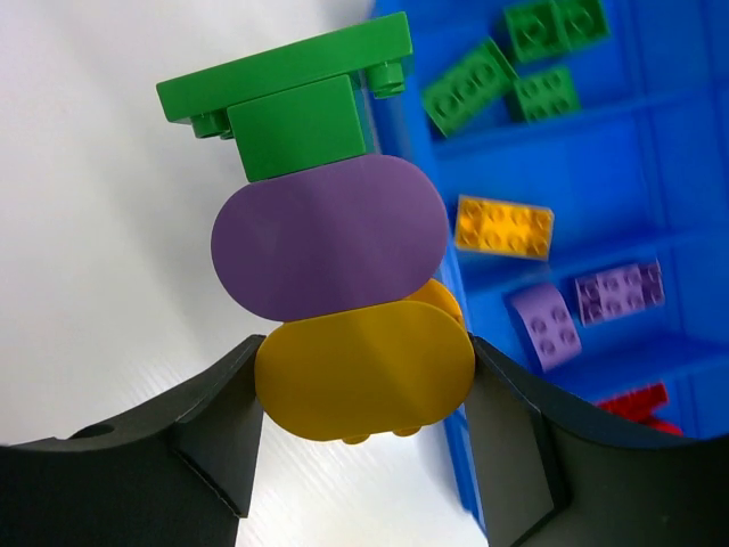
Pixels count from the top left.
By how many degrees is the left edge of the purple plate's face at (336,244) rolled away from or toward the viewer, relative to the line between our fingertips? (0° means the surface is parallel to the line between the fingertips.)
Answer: 4 deg away.
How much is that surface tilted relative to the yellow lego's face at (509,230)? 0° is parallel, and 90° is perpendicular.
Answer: 20 deg.
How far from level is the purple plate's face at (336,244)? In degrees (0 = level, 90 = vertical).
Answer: 16 deg.
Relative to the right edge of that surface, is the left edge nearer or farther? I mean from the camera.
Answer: Farther.
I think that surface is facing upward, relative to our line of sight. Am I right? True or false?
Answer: False.
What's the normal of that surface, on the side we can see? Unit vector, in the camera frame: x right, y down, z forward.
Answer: (-0.09, 0.24, -0.97)
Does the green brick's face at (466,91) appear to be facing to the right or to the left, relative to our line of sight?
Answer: Right.
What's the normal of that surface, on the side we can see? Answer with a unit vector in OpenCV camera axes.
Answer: (0.11, 0.05, -0.99)
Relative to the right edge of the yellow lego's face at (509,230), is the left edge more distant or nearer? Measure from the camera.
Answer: Nearer.
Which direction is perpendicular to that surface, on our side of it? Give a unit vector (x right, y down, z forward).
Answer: (0.16, 0.01, -0.99)
